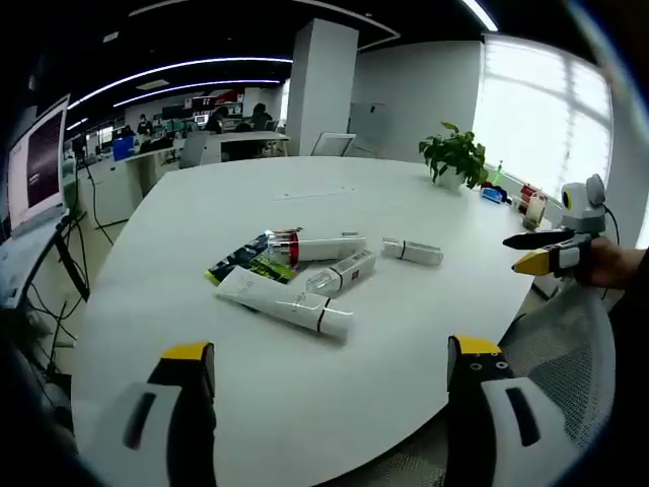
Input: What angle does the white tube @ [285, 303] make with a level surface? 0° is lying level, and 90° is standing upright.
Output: 5°
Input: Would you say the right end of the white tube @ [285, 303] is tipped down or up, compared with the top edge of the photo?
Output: Down
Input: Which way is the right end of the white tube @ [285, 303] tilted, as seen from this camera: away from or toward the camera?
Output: Toward
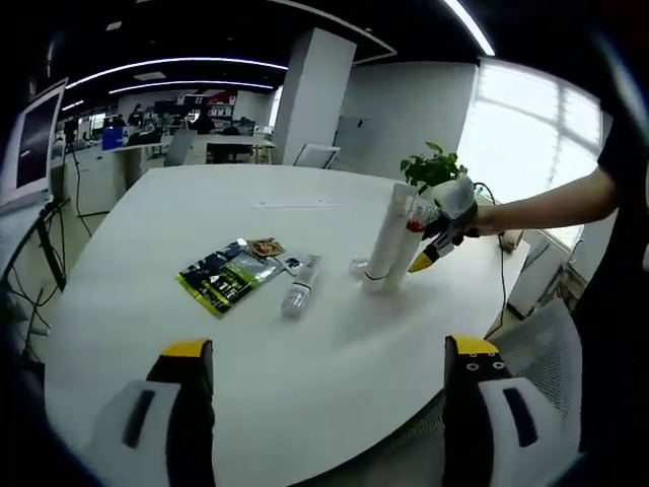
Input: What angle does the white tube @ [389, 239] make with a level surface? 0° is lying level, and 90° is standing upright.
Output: 88°
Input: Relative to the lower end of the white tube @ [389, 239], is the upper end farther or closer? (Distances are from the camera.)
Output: Closer
